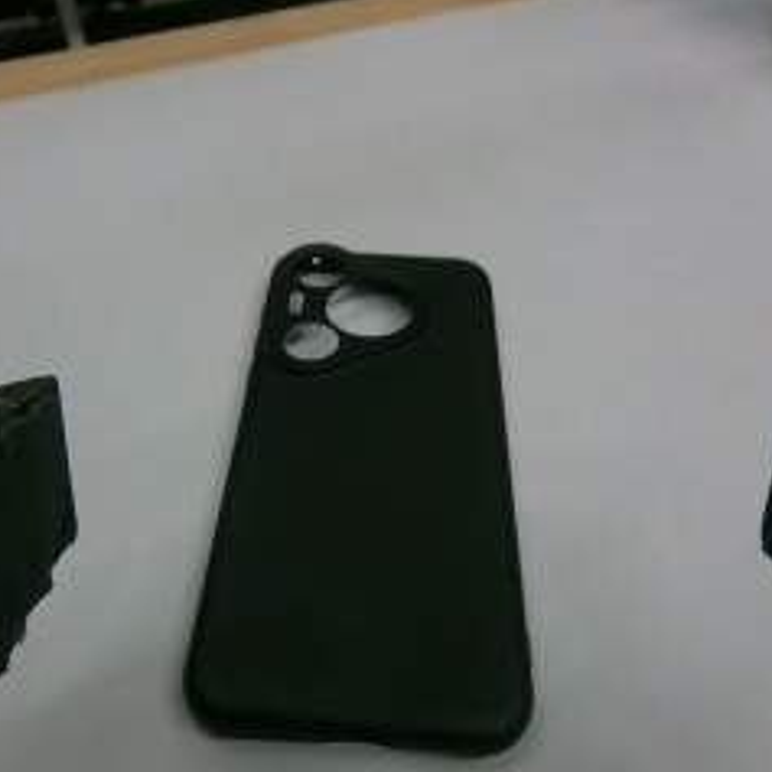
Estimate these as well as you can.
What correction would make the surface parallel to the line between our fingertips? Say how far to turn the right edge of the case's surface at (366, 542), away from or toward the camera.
Turn it toward the camera by 2°.
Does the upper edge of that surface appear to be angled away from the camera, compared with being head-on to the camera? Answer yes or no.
Yes.
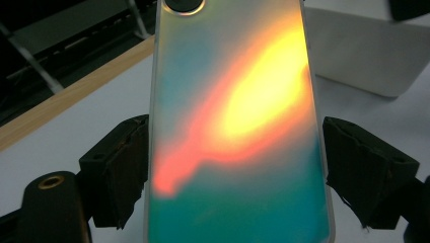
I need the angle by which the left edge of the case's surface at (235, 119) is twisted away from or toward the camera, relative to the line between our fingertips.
Toward the camera by 2°.
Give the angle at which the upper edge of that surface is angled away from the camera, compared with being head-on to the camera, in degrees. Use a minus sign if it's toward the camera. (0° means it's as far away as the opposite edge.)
12
